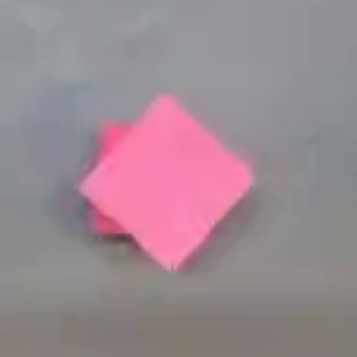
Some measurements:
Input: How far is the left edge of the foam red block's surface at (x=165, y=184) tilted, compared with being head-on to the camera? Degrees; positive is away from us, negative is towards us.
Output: -5
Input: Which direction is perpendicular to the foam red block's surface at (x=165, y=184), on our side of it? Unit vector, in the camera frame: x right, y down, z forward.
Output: x=0.11, y=0.03, z=-0.99
